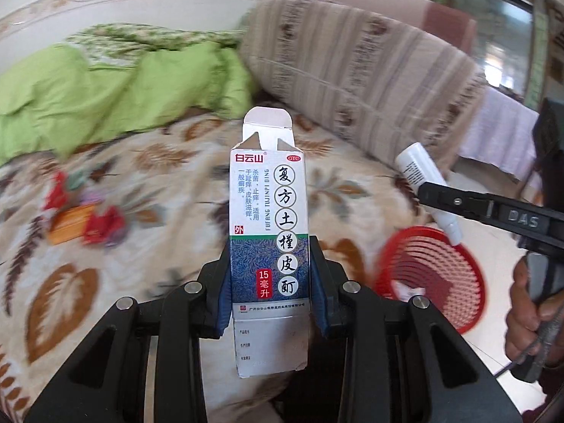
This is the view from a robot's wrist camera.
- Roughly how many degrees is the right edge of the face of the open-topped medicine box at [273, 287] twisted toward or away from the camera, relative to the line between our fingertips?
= away by 10 deg
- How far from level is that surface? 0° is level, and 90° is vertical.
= 44 deg
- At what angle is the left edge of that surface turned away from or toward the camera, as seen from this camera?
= toward by 11 deg
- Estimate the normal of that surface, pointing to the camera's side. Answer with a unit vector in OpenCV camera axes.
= [0.23, -0.08, -0.97]
